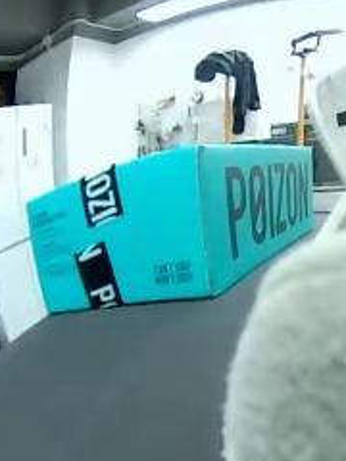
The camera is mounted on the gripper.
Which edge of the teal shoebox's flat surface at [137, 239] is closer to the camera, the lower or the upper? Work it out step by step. Normal (right, down, forward): x=-0.52, y=0.20, z=-0.83
Result: Upper.
